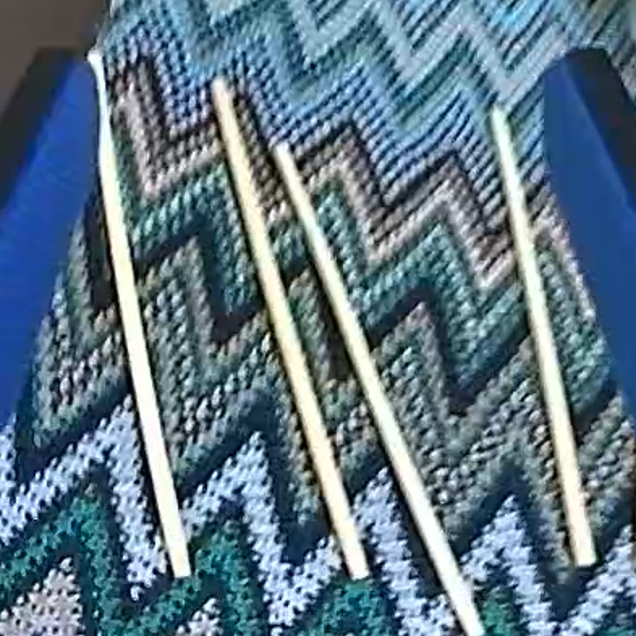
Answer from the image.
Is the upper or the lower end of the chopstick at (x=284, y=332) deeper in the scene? Upper.
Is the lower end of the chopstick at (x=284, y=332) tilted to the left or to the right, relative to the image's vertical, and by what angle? 16 degrees right.
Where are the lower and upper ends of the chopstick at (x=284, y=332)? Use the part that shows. (x=361, y=578) and (x=215, y=79)
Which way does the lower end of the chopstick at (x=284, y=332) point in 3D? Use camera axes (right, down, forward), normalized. [0.27, 0.90, -0.35]
